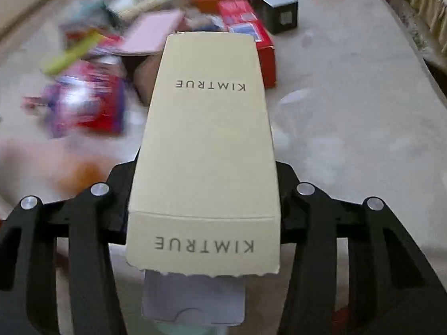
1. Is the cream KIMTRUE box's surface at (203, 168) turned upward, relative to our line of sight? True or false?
true
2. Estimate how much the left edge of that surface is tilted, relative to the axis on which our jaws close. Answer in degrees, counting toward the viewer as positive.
-2
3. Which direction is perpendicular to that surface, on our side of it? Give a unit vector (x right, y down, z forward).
[0.04, -0.42, -0.91]
